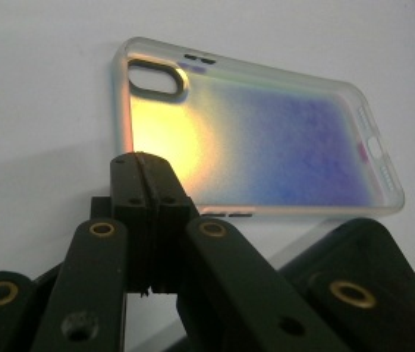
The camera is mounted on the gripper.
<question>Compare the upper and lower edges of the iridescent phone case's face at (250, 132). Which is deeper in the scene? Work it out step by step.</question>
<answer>Normal (right, down, forward): (0.57, -0.30, -0.77)
Result: Upper.</answer>
